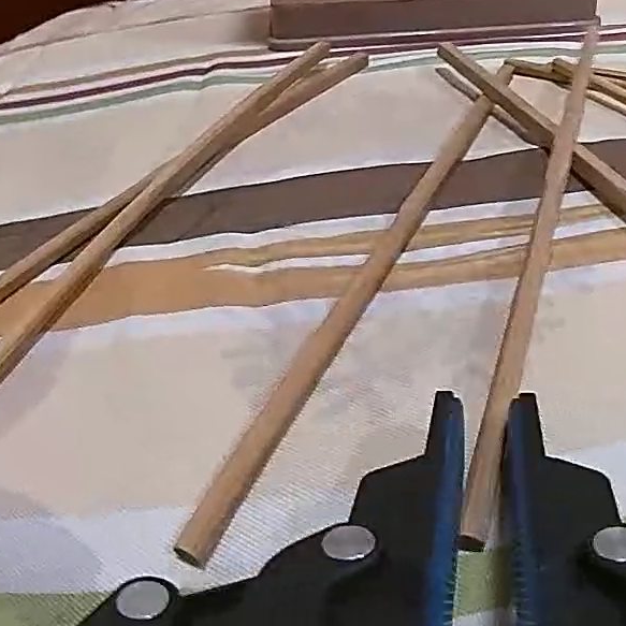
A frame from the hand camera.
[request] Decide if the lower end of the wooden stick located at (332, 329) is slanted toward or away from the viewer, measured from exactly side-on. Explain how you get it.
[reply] Ends: lower (186, 561); upper (489, 101)
Axis, upper to lower (right, down, forward): x=-0.46, y=0.64, z=-0.62
Result: toward
